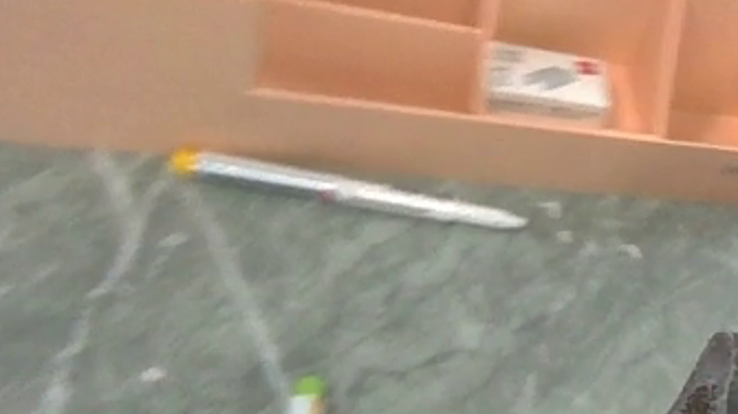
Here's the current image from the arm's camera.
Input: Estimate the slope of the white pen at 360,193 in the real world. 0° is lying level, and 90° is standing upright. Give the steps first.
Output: Ends: right 524,225; left 171,156
Axis, left to right (right, down, forward): x=0.98, y=0.20, z=0.04
Up: x=0.14, y=-0.58, z=-0.80
Result: 1°
